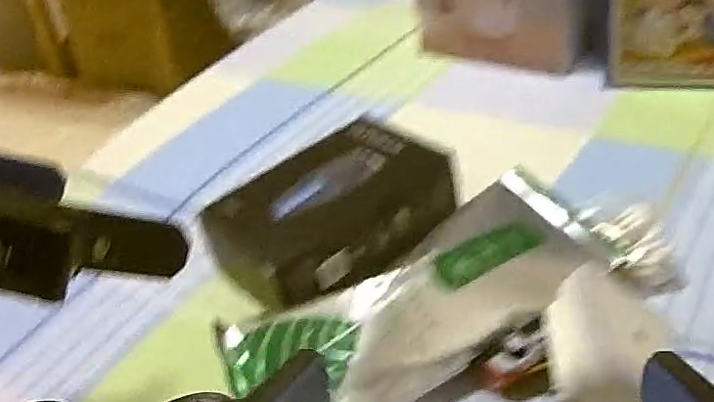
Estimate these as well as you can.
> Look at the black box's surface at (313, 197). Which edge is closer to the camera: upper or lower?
The lower edge.
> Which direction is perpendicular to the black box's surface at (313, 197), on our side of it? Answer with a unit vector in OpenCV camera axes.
x=-0.16, y=-0.79, z=-0.59
